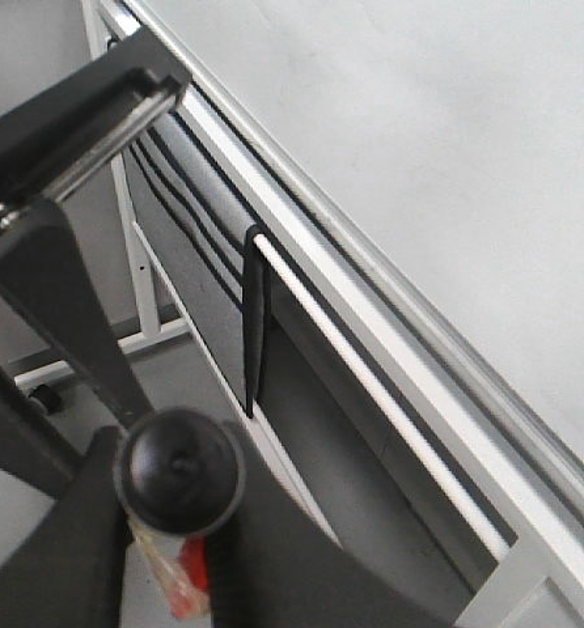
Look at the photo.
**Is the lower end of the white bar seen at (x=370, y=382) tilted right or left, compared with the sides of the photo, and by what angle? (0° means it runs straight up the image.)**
38 degrees right

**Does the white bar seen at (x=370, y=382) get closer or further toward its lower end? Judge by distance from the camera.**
Closer

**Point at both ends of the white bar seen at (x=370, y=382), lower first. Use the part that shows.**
(x=506, y=557) and (x=256, y=236)

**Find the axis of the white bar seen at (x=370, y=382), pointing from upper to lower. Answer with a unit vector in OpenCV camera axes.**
[0.48, 0.67, -0.56]

